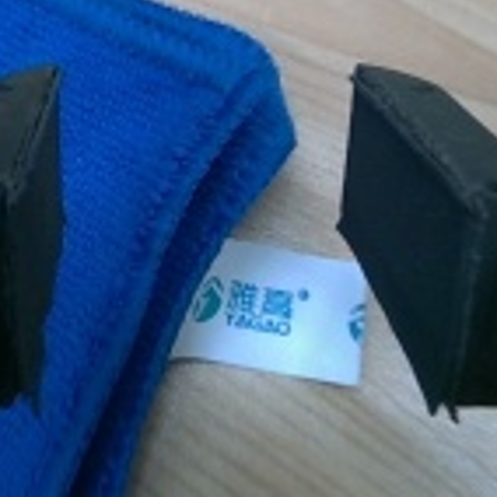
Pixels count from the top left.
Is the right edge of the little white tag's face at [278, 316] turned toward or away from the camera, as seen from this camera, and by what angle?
3° away.
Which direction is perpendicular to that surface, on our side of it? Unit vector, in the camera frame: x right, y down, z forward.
x=0.02, y=-0.19, z=-0.98
